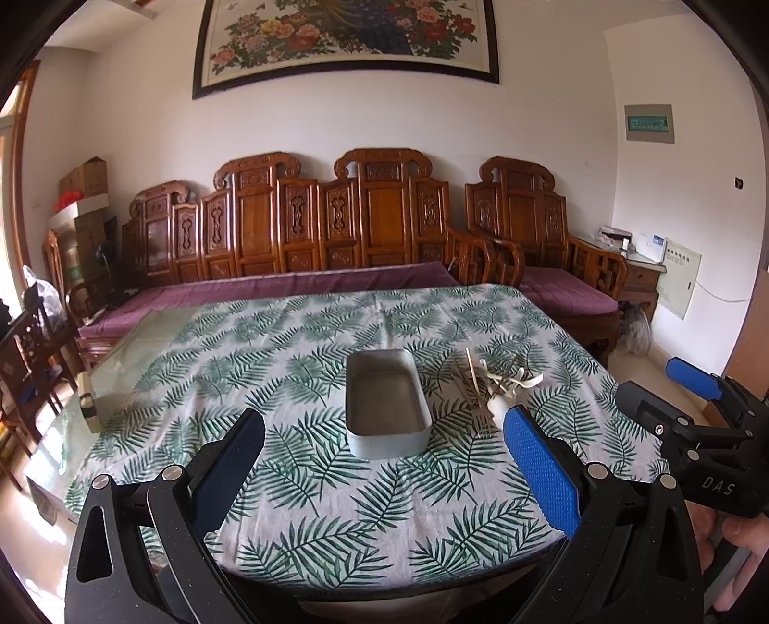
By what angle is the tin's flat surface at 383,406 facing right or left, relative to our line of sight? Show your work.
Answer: Normal (right, down, forward): (-0.01, -0.89, -0.46)
Result: 1 degree left
